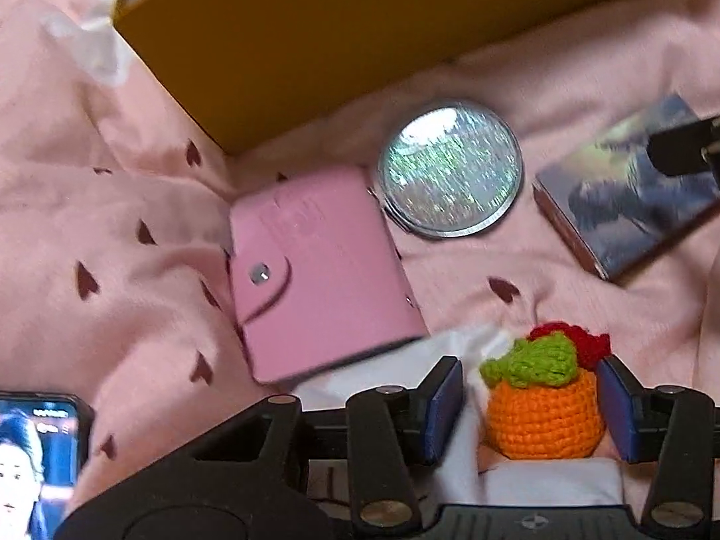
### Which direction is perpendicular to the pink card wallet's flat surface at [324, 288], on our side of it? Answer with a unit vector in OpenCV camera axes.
(-0.19, -0.55, -0.81)

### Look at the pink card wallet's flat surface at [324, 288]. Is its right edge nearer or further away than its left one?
nearer

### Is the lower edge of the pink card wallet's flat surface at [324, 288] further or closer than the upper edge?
closer

